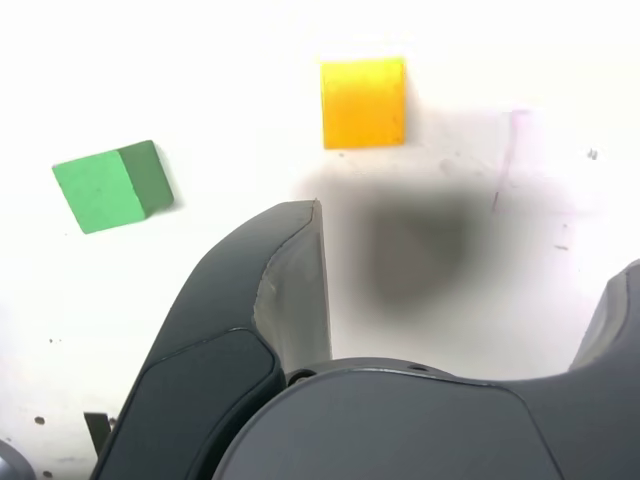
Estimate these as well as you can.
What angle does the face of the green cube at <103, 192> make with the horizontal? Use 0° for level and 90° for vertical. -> 2°
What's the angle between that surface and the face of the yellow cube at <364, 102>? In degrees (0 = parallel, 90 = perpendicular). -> 1°
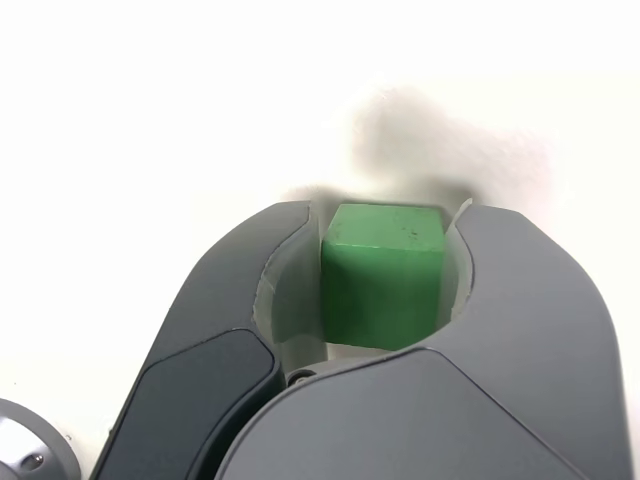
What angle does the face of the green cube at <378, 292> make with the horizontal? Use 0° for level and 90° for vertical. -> 2°
